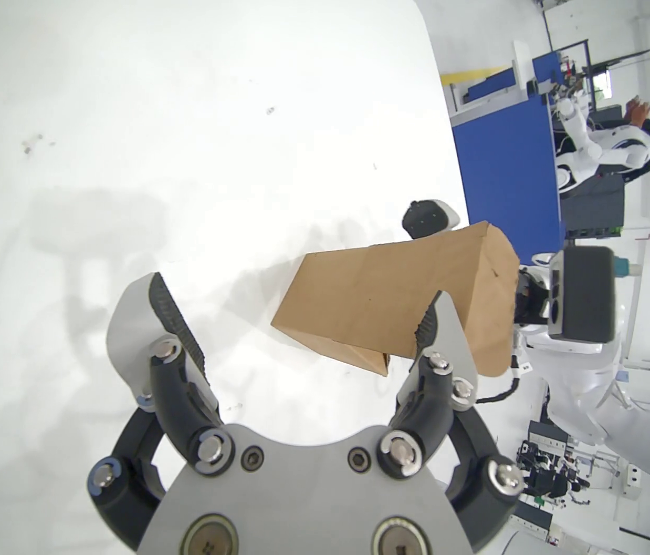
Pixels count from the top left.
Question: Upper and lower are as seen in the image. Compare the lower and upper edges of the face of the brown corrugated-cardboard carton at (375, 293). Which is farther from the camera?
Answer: the upper edge

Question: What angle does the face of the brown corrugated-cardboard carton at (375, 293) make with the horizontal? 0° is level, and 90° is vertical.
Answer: 89 deg

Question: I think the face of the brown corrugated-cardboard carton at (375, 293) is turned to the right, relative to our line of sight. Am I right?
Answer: no

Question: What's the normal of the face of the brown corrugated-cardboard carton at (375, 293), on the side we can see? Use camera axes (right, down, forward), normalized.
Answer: x=-0.63, y=-0.51, z=-0.59

